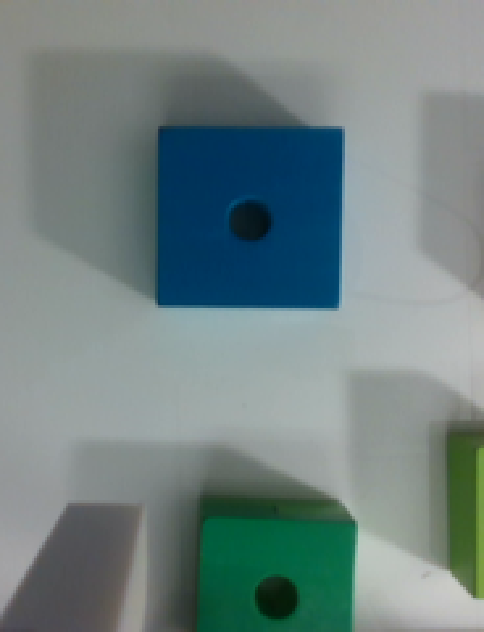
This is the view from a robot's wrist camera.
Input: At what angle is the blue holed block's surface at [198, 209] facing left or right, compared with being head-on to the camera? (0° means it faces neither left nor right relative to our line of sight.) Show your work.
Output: Normal (right, down, forward): [0.06, 0.06, -1.00]
Result: 0°.
